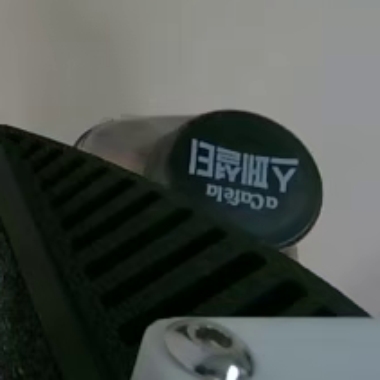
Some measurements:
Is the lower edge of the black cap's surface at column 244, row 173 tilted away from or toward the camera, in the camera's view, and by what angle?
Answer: 14 degrees toward the camera
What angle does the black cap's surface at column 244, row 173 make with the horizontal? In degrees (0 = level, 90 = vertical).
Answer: 0 degrees
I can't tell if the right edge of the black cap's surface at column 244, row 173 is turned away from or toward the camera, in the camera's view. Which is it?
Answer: Away from the camera
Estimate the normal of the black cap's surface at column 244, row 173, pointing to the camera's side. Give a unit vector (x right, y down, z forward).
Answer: [0.35, -0.20, -0.92]
